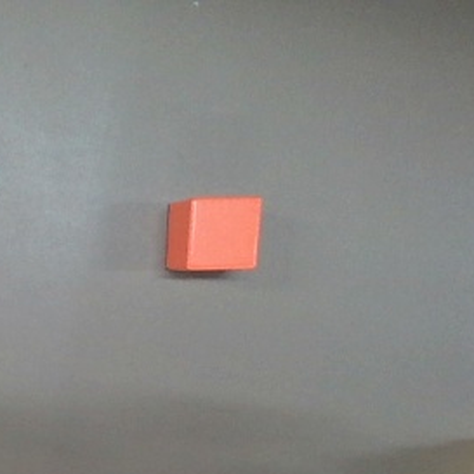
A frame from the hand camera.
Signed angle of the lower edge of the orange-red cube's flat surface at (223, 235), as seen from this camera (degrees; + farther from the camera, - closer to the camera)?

-2

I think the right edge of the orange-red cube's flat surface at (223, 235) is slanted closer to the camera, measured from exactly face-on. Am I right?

no

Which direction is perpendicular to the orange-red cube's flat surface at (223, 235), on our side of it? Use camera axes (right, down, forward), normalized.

(0.34, -0.03, -0.94)

